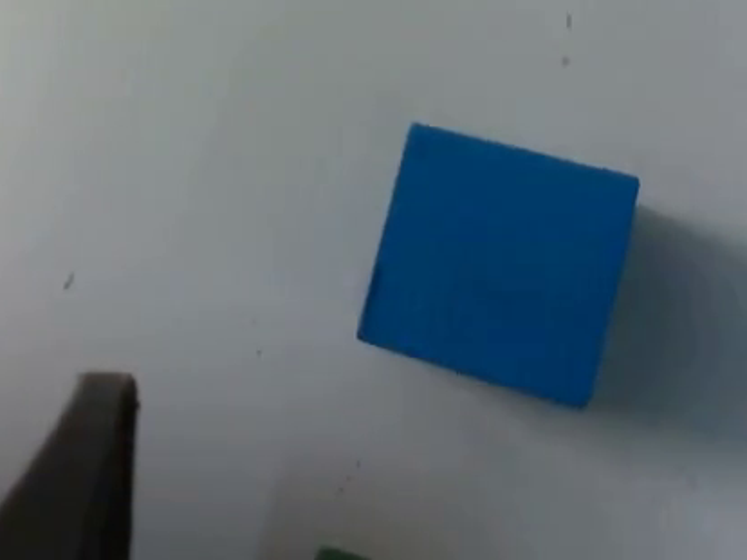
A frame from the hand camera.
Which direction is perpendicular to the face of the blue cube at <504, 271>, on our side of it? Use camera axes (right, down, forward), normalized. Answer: [-0.14, -0.15, -0.98]
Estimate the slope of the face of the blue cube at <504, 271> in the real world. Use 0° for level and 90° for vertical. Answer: 6°.
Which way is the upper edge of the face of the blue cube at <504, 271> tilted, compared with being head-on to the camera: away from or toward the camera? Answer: Away.
